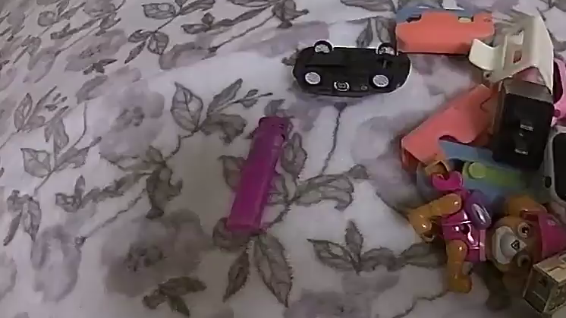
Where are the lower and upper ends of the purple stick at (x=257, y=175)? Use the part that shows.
(x=240, y=236) and (x=276, y=115)

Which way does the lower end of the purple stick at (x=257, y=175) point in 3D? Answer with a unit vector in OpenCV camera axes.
(-0.22, 0.82, -0.54)

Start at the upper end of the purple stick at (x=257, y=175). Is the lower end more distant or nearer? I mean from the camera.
nearer

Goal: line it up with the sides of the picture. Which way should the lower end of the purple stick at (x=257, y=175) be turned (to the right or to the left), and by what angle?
turn it to the right by 16 degrees

